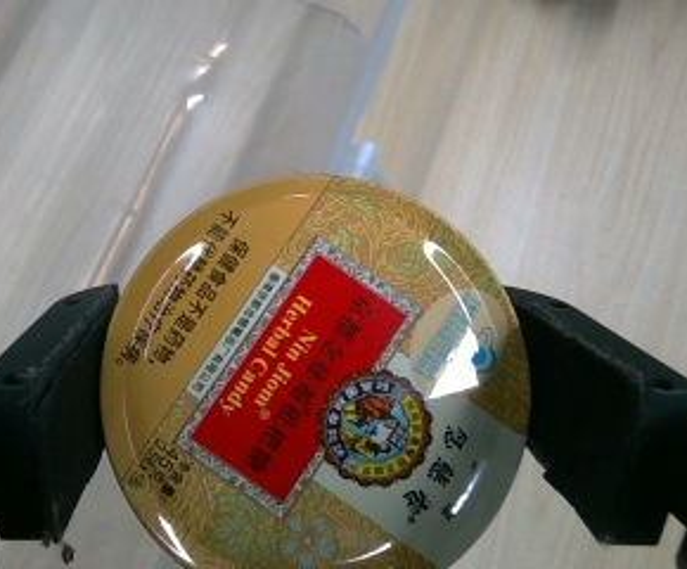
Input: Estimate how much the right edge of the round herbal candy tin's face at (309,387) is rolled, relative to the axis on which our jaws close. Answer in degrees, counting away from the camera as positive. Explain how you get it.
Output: Normal (right, down, forward): (0.16, -0.10, -0.98)
Line between the fingertips: (0.99, 0.00, 0.16)
Result: 0
